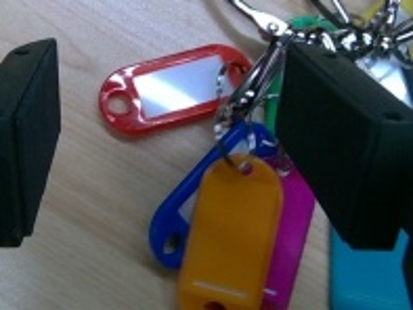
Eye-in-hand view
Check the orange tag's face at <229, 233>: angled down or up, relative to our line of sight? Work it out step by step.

Normal (right, down, forward): [0.08, 0.14, -0.99]
Result: Down.

